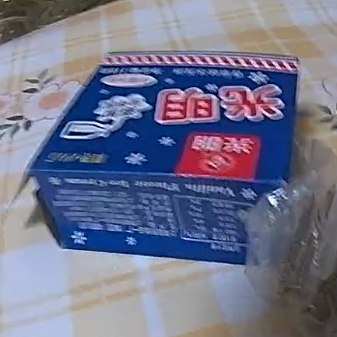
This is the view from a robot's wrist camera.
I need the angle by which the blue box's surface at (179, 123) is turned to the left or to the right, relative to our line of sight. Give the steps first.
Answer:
Normal (right, down, forward): (-0.11, -0.77, -0.63)
Result: left by 9 degrees
